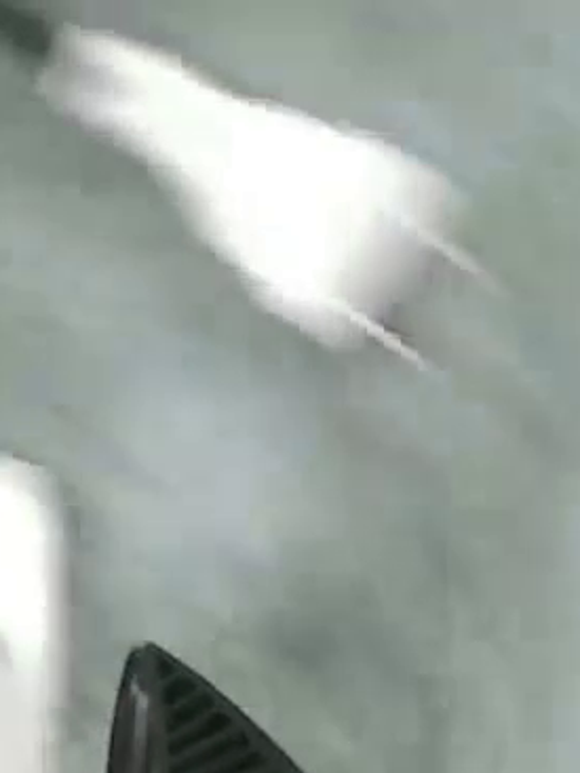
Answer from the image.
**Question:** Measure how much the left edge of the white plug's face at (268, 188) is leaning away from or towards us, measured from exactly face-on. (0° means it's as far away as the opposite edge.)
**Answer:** 16 degrees towards

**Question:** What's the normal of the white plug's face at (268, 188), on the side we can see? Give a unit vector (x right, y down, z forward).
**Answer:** [0.29, 0.29, -0.91]

